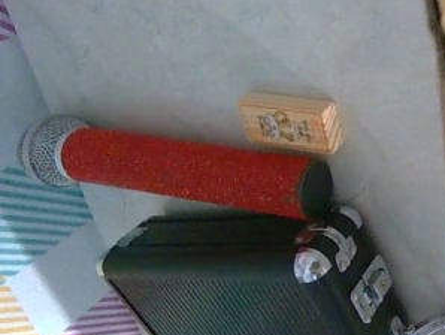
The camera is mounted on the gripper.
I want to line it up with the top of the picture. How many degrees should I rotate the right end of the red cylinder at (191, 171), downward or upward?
turn it 9 deg upward

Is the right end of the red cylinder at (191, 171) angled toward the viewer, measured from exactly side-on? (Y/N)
Y

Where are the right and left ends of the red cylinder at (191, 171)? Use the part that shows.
(331, 193) and (20, 144)

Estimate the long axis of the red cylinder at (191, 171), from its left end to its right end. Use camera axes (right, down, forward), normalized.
[0.78, 0.12, -0.61]

